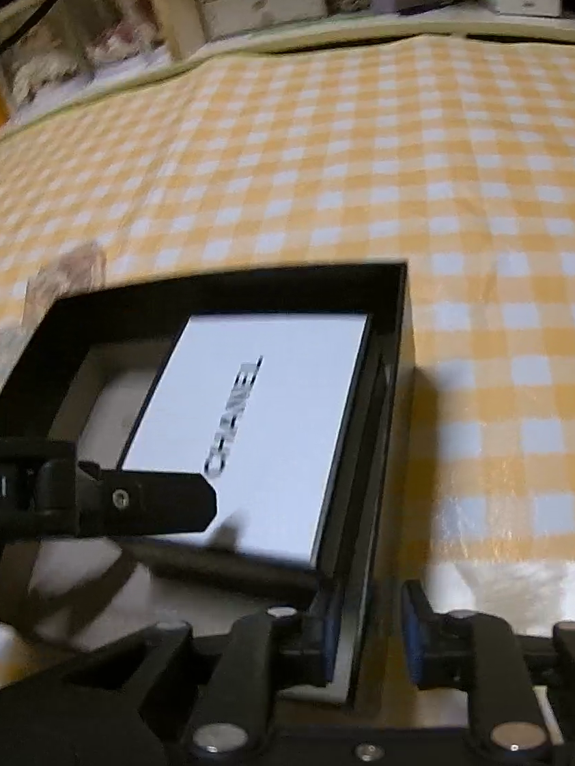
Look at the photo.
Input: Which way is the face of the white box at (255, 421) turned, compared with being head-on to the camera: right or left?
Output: left
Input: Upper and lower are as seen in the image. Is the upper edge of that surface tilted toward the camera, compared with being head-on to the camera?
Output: no
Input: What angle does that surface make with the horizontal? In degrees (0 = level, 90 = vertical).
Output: 9°
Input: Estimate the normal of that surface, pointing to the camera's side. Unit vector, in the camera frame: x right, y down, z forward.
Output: [-0.25, -0.66, -0.71]
